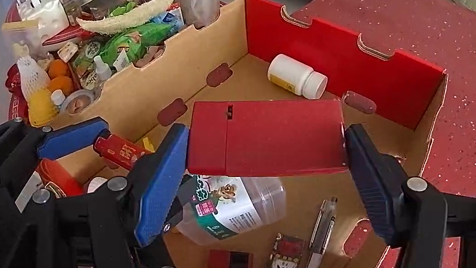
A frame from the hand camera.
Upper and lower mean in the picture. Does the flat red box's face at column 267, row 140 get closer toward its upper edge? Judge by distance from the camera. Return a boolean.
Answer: false
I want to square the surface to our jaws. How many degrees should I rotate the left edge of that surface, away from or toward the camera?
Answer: turn it 1 degree away from the camera
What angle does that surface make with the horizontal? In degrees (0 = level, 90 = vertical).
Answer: 13 degrees
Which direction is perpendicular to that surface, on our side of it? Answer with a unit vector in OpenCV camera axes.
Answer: (-0.08, -0.35, -0.93)
